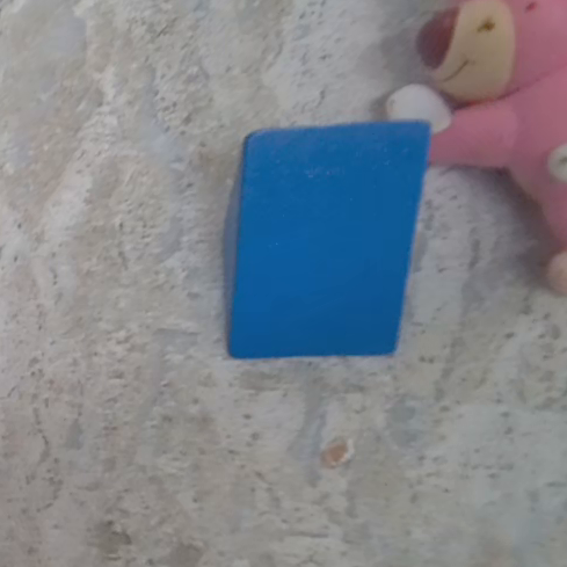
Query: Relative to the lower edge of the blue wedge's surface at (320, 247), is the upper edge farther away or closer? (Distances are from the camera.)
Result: closer
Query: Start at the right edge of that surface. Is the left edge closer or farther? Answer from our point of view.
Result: closer
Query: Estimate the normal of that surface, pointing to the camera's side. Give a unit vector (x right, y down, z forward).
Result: (0.21, 0.27, -0.94)
